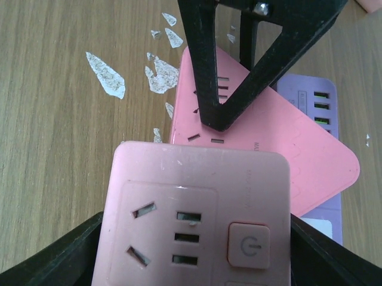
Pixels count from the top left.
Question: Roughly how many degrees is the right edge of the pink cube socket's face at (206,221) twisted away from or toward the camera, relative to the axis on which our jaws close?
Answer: toward the camera by 1°

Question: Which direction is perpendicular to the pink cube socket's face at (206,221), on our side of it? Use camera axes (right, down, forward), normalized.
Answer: x=-0.04, y=-0.25, z=-0.97

